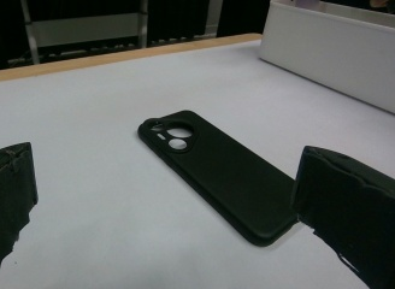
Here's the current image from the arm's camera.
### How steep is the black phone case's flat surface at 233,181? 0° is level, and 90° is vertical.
1 deg

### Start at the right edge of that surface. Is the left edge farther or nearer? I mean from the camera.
nearer

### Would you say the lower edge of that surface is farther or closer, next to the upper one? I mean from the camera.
closer

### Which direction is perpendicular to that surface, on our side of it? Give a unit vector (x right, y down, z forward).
(0.17, -0.78, -0.61)

